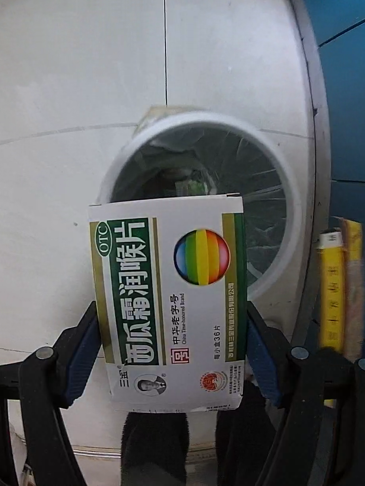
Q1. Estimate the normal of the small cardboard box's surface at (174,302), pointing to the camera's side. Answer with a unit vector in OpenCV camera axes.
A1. [-0.03, 0.02, -1.00]

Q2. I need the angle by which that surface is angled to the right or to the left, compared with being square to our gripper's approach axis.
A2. 6° left.

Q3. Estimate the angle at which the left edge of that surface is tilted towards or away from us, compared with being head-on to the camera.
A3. 4° away.

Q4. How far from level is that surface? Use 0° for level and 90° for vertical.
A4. 16°.

